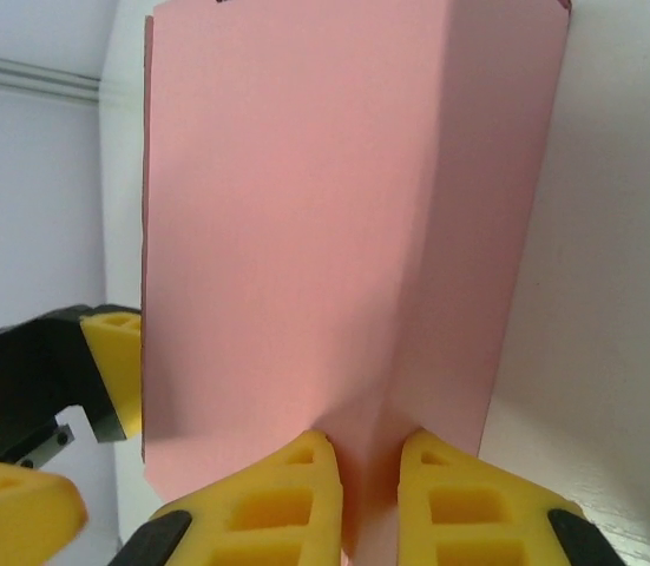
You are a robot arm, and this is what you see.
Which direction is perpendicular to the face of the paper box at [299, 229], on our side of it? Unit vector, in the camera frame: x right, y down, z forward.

[-0.74, 0.07, -0.67]

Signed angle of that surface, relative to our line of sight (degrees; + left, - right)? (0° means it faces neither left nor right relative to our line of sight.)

51

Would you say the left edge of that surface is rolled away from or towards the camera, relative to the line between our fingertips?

Away from the camera.

